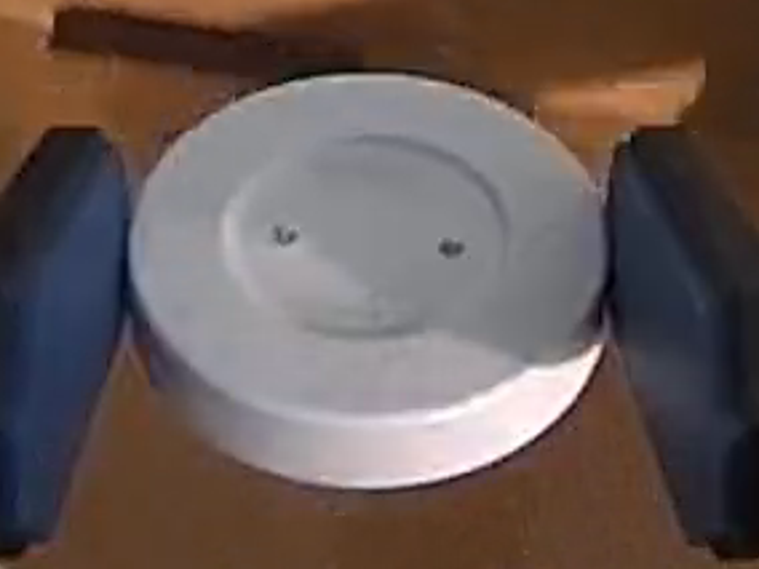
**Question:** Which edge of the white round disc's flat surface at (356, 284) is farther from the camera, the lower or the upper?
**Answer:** the upper edge

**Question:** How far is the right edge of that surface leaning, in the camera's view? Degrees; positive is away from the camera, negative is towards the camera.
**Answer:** -6

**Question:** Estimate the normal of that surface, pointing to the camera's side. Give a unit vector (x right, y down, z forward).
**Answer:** x=-0.08, y=-0.62, z=-0.78

